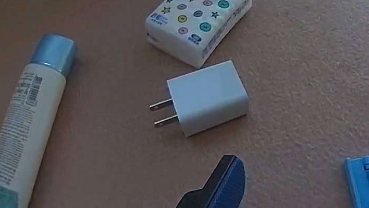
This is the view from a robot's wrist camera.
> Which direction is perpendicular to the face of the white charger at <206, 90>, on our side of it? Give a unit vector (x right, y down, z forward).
x=-0.17, y=-0.51, z=-0.84
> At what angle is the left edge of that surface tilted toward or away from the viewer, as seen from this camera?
Away from the viewer by 7 deg.
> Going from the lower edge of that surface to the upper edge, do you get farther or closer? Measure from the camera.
Farther.
